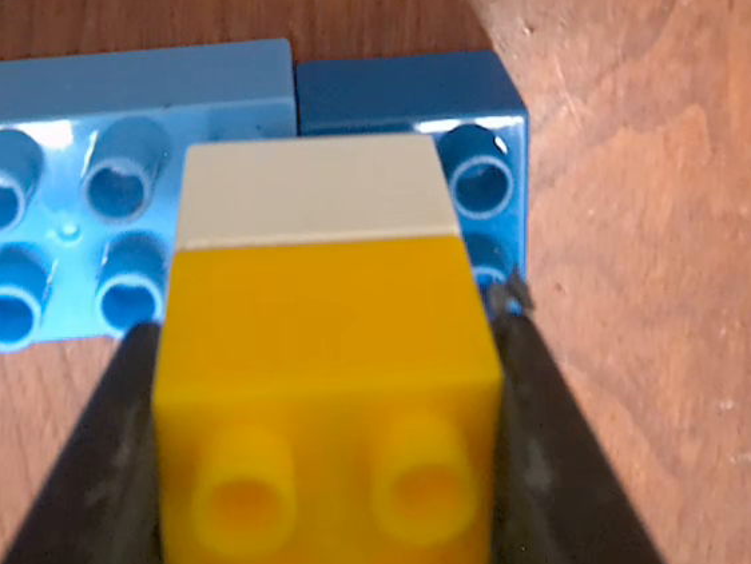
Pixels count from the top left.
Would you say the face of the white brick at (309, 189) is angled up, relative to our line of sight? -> yes
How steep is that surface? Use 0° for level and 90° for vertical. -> 85°
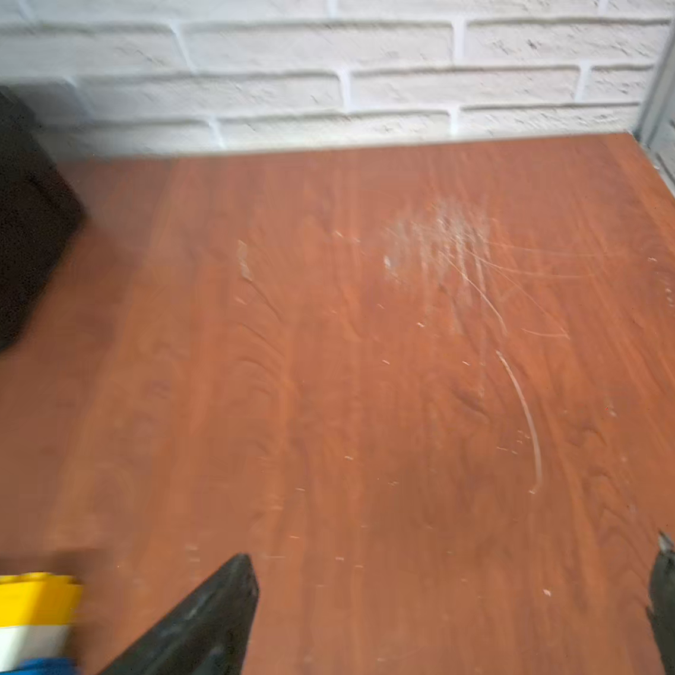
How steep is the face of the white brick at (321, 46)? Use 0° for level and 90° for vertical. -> 86°
